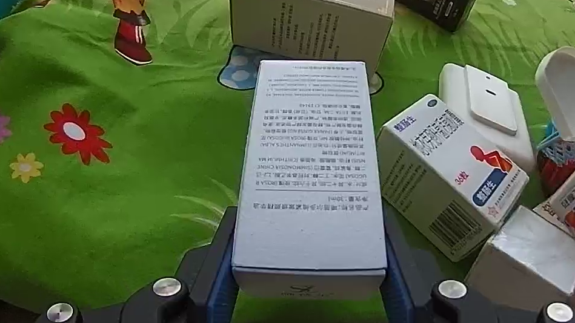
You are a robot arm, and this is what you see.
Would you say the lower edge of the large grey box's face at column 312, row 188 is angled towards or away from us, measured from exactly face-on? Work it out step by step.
Normal (right, down, forward): x=-0.04, y=-0.55, z=-0.84
Result: towards us
